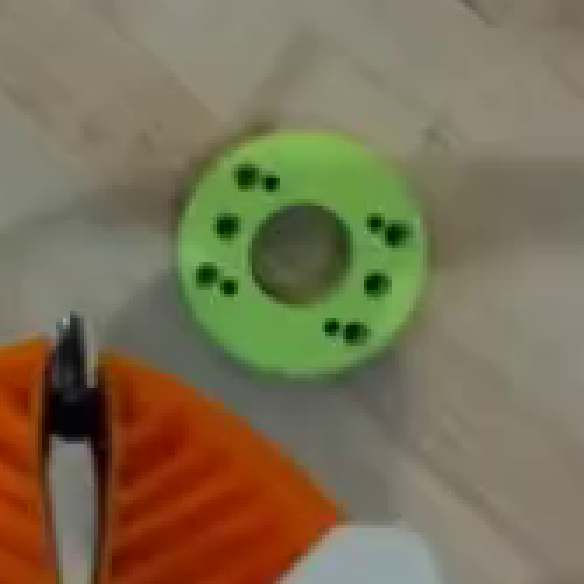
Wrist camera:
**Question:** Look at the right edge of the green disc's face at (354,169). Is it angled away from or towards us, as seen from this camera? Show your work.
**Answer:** Normal (right, down, forward): [0.10, 0.11, -0.99]
Result: Away.

